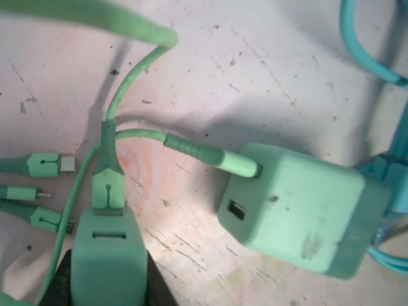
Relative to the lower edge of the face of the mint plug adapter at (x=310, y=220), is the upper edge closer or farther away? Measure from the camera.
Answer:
Closer
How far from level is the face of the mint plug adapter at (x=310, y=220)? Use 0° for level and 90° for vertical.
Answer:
2°
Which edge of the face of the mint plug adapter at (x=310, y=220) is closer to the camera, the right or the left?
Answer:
Left
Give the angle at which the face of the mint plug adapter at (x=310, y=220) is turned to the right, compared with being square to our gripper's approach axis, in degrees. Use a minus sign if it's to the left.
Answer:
-3
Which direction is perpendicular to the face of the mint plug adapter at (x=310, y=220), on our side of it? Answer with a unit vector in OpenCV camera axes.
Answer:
x=0.39, y=0.14, z=-0.91
